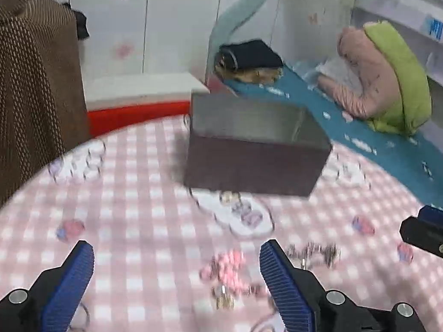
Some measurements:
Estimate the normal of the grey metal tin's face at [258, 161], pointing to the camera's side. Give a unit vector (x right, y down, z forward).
x=0.06, y=0.63, z=-0.78
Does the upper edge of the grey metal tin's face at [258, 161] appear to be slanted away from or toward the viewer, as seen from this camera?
toward
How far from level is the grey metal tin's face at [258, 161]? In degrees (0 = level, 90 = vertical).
89 degrees
